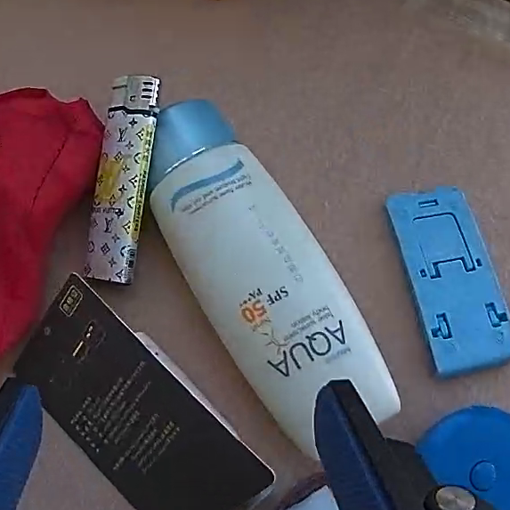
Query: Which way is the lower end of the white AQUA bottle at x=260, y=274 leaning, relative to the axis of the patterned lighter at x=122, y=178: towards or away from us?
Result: towards us
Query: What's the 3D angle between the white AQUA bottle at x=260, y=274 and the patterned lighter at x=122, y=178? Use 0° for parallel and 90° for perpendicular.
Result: 42°
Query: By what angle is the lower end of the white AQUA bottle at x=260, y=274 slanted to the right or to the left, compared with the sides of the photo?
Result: to the right by 33°
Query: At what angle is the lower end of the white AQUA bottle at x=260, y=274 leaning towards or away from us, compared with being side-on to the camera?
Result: towards us by 19°
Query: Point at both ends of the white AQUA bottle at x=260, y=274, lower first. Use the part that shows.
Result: x=360, y=436 and x=155, y=114
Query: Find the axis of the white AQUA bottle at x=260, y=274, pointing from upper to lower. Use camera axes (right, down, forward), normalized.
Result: (0.52, 0.79, -0.32)
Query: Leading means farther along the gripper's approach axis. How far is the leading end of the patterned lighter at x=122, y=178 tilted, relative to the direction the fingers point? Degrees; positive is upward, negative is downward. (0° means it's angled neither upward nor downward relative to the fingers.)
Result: 72
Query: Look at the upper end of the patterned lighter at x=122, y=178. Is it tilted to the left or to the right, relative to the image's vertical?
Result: to the right
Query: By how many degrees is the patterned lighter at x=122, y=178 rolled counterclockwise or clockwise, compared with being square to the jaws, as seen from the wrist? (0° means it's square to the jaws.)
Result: clockwise by 8°
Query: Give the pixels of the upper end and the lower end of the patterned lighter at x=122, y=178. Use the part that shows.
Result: x=139, y=73 and x=107, y=283
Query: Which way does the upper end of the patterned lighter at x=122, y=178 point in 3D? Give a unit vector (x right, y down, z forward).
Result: (0.12, -0.99, 0.06)
